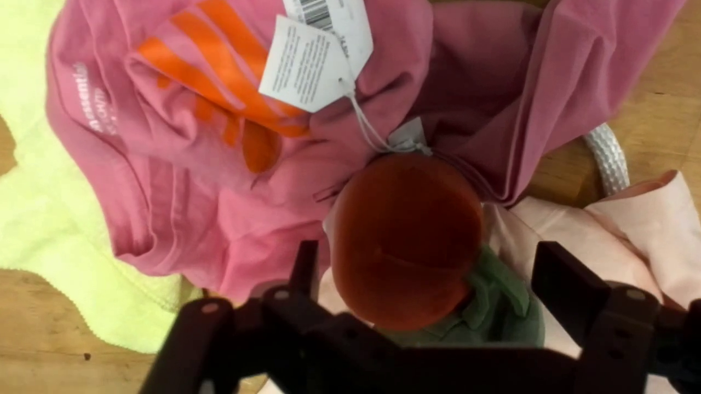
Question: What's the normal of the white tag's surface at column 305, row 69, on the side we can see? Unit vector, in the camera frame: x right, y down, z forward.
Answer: (-0.05, 0.28, -0.96)

